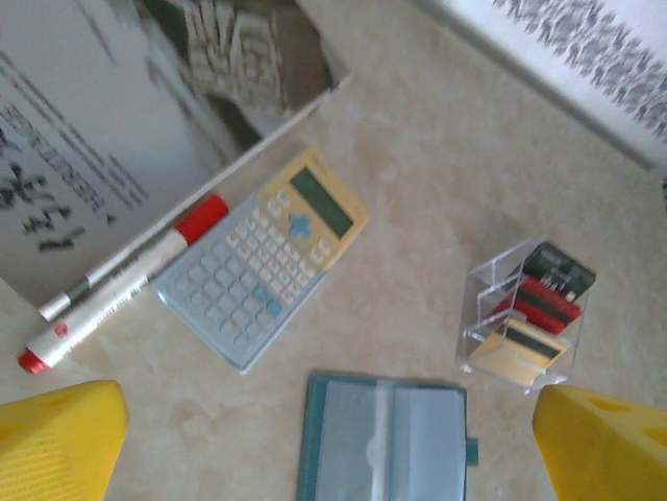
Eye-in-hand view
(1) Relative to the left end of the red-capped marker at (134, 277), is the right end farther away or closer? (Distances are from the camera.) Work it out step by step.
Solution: Ends: right (223, 200); left (26, 370)
Axis, left to right (right, down, forward): x=0.56, y=-0.65, z=0.52
Result: Farther away
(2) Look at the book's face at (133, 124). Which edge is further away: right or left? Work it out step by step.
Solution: Normal (right, down, forward): x=0.53, y=-0.20, z=-0.82
Result: Right
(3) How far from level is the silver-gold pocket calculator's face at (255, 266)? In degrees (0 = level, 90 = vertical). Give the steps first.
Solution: Normal (right, down, forward): x=0.53, y=-0.22, z=-0.82
Up: x=0.52, y=-0.21, z=-0.83
Result: 1 degree
